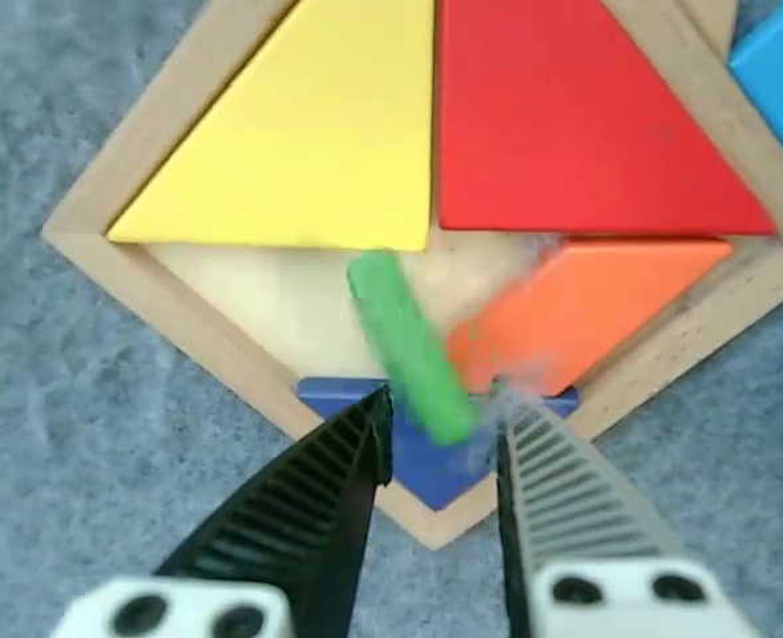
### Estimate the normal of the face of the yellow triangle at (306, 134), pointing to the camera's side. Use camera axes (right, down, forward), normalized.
[-0.10, 0.38, -0.92]

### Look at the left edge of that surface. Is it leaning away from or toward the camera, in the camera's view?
away from the camera

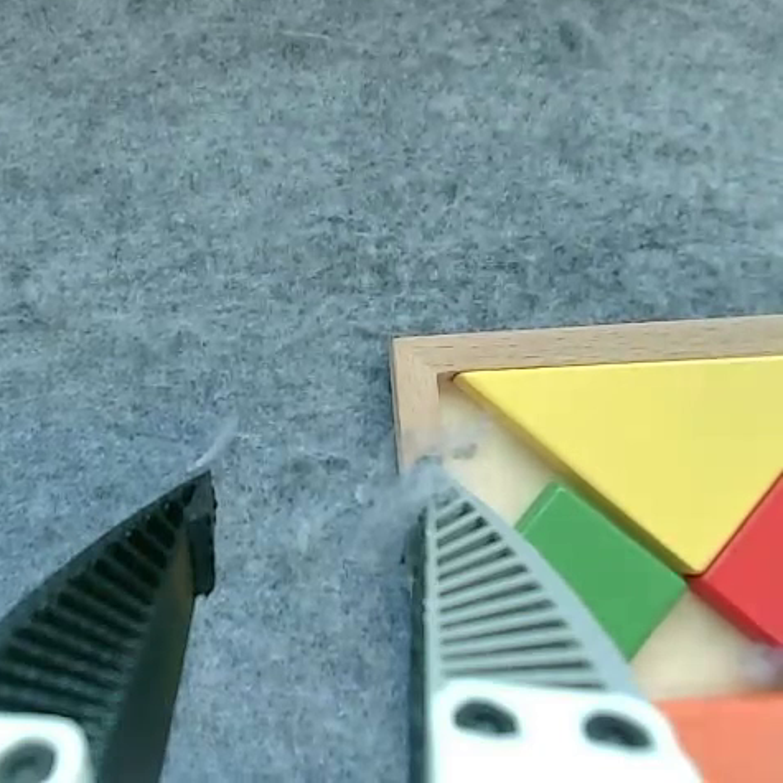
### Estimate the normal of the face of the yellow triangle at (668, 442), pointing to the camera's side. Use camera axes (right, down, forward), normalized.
[0.13, -0.22, -0.97]

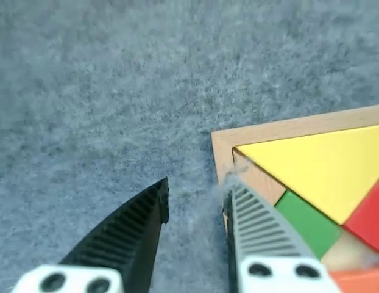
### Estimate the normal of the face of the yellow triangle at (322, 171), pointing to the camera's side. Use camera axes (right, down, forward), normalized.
[-0.07, 0.01, -1.00]

